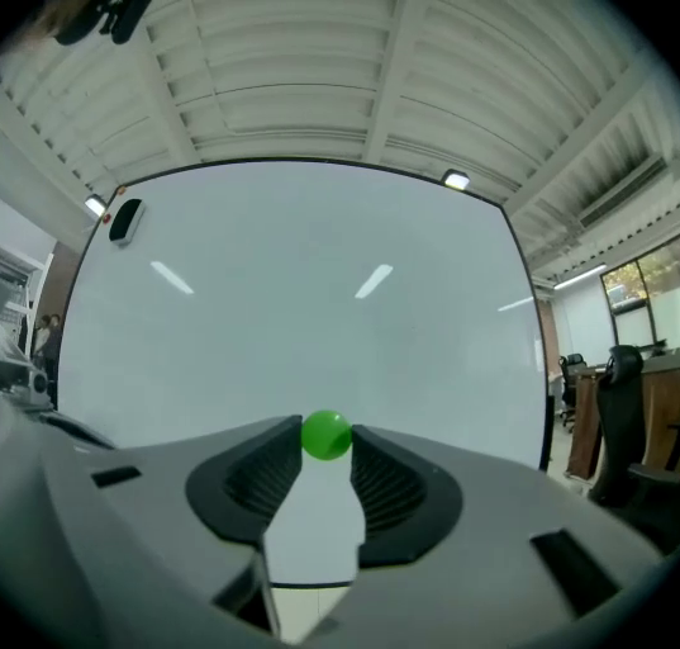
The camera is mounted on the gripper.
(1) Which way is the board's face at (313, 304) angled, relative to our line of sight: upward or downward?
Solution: upward
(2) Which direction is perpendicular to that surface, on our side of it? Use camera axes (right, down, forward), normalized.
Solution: [0.16, -0.23, -0.96]
